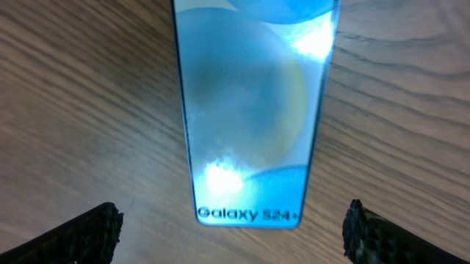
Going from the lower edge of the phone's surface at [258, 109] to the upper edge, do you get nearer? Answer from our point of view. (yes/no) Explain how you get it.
Normal (right, down, forward): [-0.07, 0.46, -0.89]
Result: Yes.
